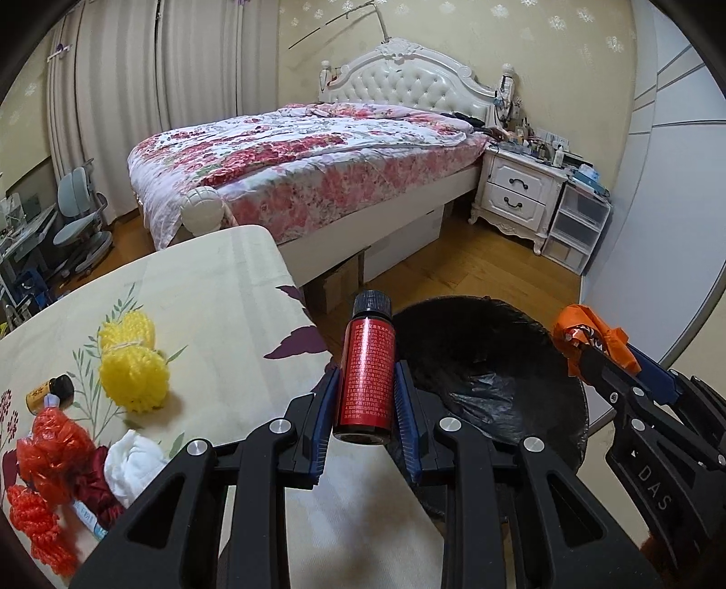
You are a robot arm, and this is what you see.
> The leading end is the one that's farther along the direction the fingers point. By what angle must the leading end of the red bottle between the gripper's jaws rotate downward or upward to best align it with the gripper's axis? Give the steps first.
Ends: upper (378,290); lower (360,444)
Axis, lower to upper (right, down, forward): (0.12, -0.74, 0.67)
Fingers: (-0.01, -0.23, 0.97)
Result: turn it 35° down
